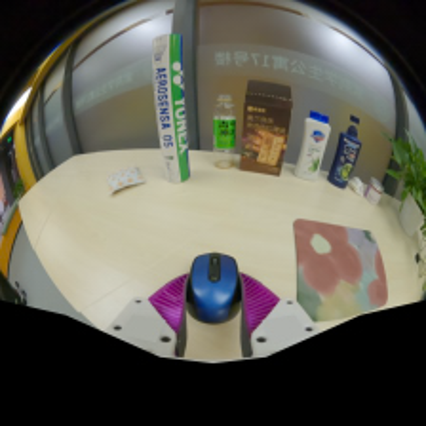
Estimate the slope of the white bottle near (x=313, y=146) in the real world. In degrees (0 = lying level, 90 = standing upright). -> 89 degrees
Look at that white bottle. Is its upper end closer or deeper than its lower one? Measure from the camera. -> closer
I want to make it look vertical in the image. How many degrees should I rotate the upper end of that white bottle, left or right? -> turn it 14 degrees left
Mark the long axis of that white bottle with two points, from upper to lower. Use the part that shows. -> (x=320, y=113) and (x=304, y=178)
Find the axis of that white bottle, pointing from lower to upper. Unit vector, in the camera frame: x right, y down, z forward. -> x=0.00, y=-0.73, z=-0.68
